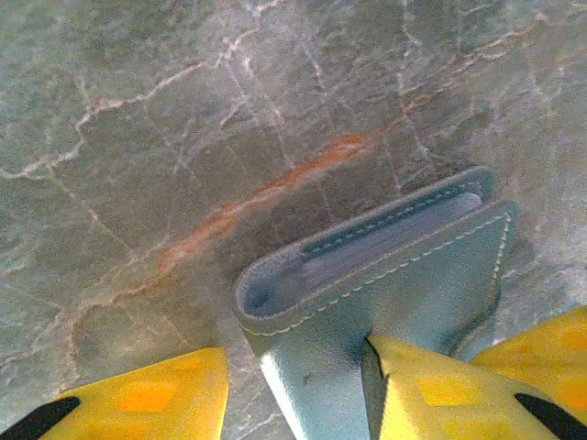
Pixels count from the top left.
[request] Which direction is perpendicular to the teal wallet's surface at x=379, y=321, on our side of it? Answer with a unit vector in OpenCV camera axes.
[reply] x=0.38, y=0.49, z=-0.79
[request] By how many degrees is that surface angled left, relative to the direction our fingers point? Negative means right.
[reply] -23
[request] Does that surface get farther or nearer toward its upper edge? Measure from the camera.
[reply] nearer
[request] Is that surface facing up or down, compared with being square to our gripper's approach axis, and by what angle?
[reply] down by 6 degrees
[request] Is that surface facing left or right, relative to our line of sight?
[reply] right
